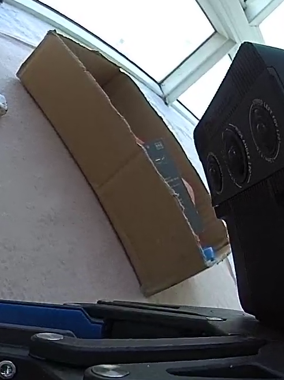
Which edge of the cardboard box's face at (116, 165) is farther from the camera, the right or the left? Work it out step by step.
Normal (right, down, forward): x=-0.42, y=0.05, z=-0.91
Result: left
